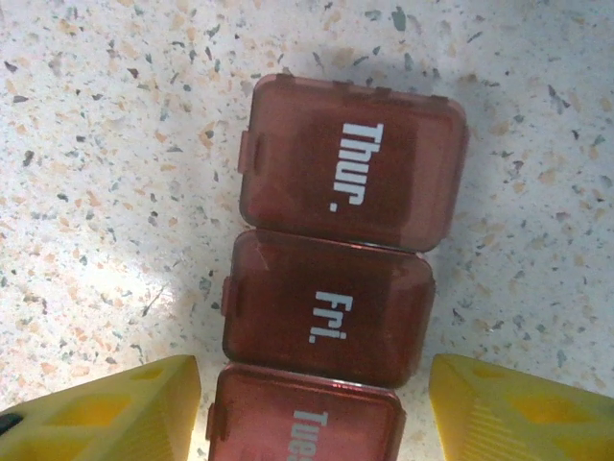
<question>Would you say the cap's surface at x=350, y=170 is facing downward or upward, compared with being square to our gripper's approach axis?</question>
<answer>up</answer>
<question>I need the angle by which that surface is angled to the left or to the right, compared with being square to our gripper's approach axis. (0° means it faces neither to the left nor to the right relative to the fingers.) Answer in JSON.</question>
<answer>{"direction": "left", "degrees": 2}</answer>
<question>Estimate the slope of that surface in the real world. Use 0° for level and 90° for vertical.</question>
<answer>2 degrees</answer>
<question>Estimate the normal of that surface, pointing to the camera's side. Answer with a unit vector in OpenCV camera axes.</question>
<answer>x=-0.05, y=0.18, z=-0.98</answer>
